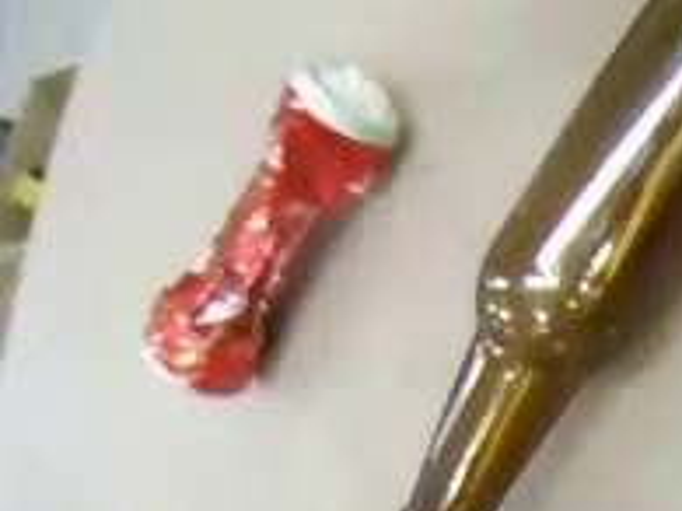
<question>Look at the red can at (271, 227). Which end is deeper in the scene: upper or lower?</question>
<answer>Lower.</answer>
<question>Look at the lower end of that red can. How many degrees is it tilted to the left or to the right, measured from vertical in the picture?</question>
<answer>32° left.</answer>
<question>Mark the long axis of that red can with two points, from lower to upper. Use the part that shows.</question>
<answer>(180, 383) and (373, 78)</answer>
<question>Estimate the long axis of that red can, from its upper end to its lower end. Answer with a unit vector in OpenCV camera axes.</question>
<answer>[-0.53, 0.80, 0.28]</answer>
